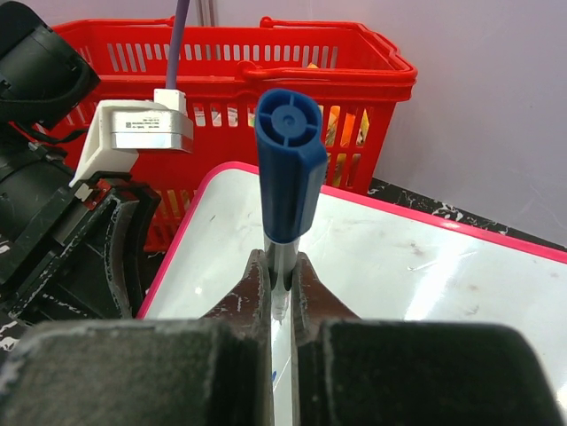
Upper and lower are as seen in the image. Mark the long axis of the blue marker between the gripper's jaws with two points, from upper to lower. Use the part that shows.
column 296, row 90 and column 278, row 320

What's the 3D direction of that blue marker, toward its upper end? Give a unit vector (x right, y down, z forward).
x=0.03, y=-0.48, z=-0.88

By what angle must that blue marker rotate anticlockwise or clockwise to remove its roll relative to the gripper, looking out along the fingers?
turn it anticlockwise by 3 degrees

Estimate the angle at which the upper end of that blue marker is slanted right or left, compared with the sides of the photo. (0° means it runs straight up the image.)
right by 5 degrees

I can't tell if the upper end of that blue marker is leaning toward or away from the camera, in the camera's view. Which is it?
toward

